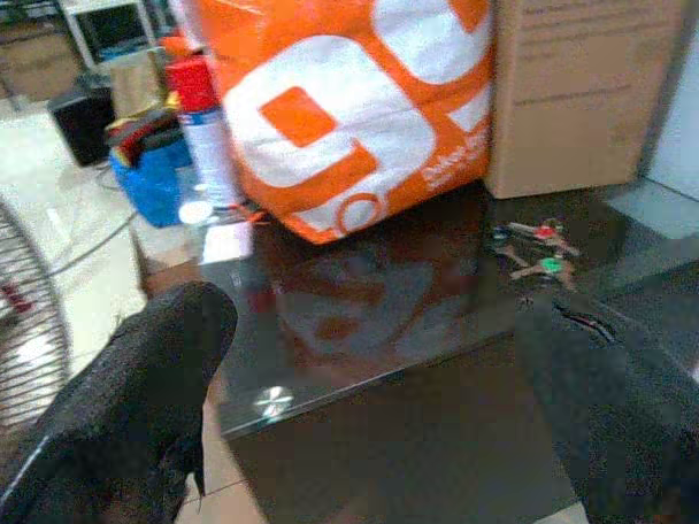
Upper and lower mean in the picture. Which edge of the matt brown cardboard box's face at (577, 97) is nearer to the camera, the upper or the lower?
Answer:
the upper edge
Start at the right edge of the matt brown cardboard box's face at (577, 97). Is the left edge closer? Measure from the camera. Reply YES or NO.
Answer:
YES
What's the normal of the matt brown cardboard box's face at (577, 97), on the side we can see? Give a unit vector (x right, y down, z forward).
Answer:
[0.11, 0.58, -0.81]
